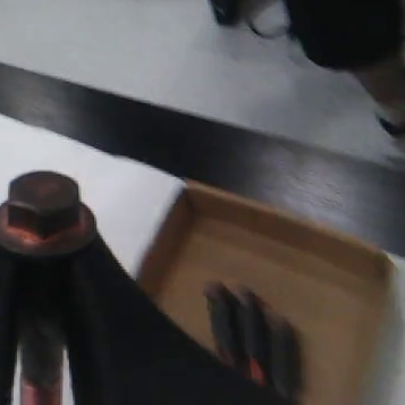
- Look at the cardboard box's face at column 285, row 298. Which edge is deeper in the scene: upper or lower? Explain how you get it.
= Normal (right, down, forward): [-0.21, -0.45, -0.87]
Result: the upper edge
